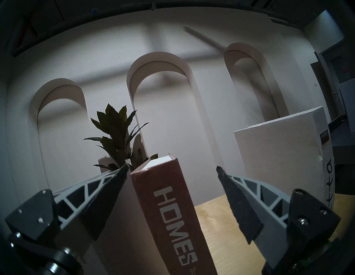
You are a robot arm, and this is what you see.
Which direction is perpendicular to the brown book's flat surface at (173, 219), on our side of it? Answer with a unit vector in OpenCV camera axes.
(0.09, -0.07, -0.99)
